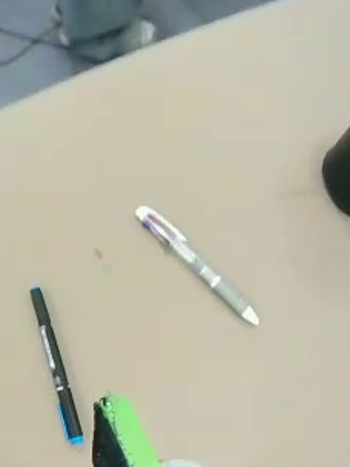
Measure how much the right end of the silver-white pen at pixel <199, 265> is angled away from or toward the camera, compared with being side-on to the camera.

2° toward

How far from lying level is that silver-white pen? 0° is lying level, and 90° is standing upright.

1°

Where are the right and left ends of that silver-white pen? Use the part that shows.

<257, 324> and <138, 208>

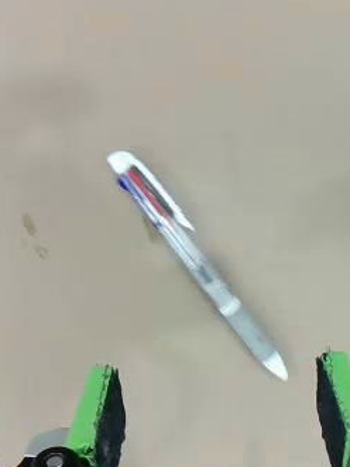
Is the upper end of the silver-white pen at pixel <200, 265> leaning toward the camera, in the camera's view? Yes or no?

yes

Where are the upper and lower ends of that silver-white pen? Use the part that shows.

<115, 150> and <284, 380>

